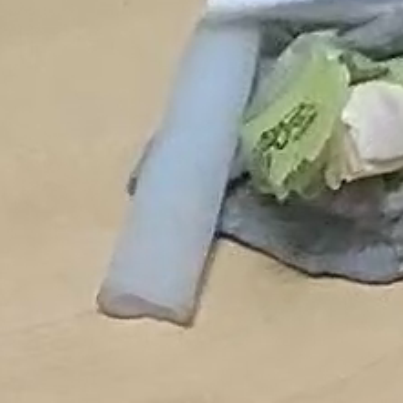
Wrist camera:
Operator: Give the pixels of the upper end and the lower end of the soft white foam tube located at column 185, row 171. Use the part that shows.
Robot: column 231, row 17 and column 136, row 322
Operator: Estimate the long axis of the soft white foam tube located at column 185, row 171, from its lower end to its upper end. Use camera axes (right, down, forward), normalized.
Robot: (0.21, -0.79, 0.57)
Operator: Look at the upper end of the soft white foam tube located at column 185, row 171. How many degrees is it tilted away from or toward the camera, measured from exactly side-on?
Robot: away by 37 degrees
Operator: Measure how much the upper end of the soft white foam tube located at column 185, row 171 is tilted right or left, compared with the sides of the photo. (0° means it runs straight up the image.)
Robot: right by 17 degrees
